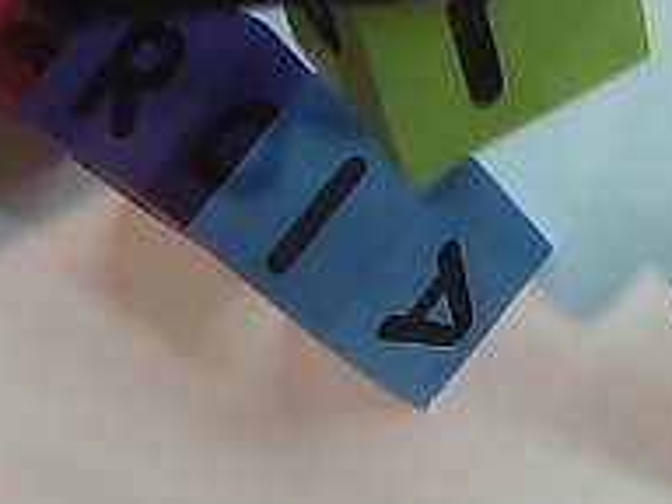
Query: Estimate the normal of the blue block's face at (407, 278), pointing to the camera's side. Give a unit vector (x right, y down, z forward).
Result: (0.31, 0.31, -0.90)
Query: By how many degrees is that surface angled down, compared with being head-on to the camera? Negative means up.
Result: 20
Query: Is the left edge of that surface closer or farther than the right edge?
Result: closer
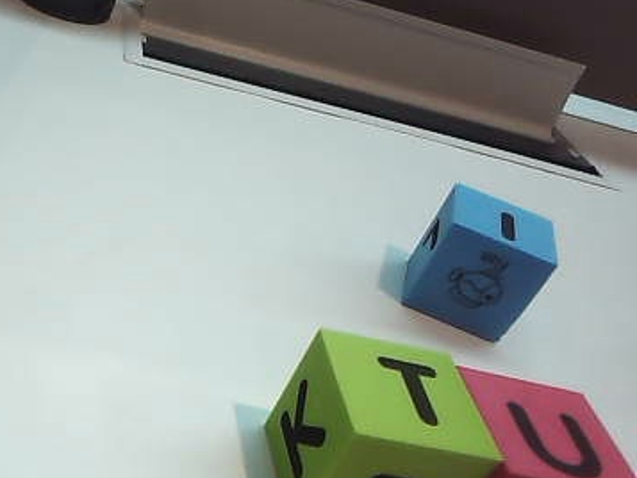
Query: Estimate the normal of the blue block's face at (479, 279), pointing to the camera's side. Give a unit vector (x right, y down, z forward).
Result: (-0.14, 0.45, -0.88)
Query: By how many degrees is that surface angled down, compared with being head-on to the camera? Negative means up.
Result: 29
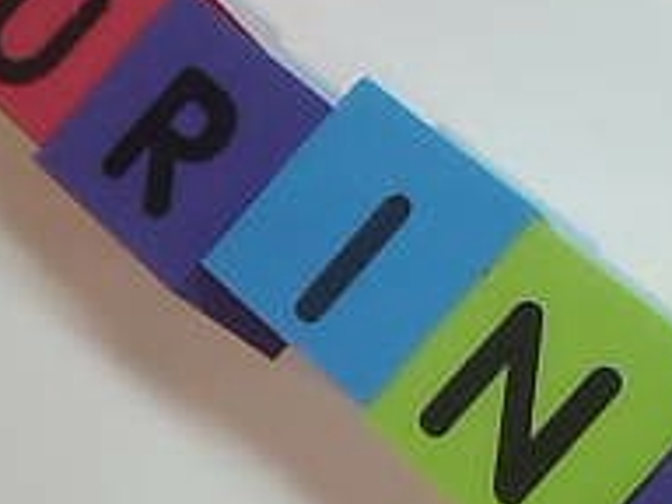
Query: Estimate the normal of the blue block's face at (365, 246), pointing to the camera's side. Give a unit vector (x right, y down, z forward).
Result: (-0.38, -0.34, -0.86)
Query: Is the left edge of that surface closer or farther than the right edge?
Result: farther
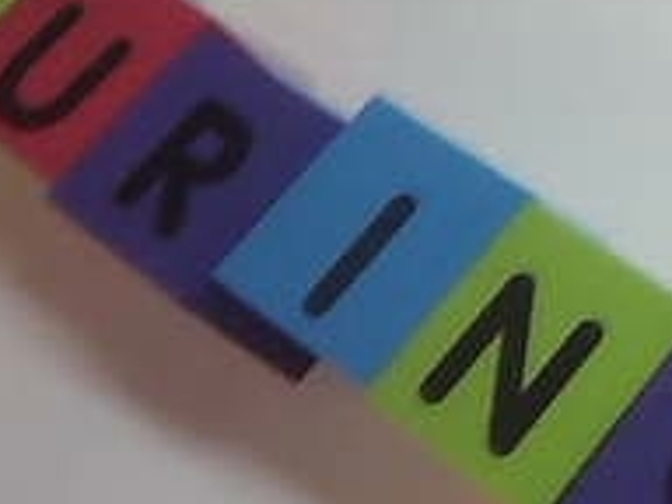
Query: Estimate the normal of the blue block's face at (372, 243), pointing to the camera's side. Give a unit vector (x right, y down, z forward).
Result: (-0.45, -0.41, -0.79)
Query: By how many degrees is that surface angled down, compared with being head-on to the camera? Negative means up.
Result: -27
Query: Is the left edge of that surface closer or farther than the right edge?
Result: farther
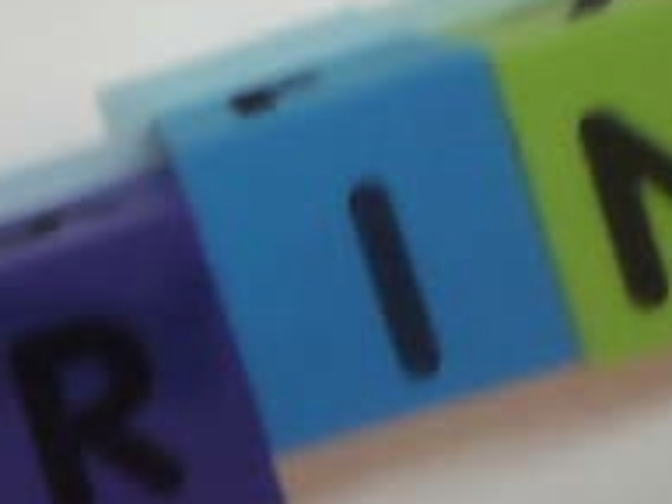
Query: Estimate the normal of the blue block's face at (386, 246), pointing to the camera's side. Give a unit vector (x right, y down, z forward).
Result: (0.17, 0.18, -0.97)
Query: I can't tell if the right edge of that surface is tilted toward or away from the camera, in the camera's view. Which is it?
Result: away
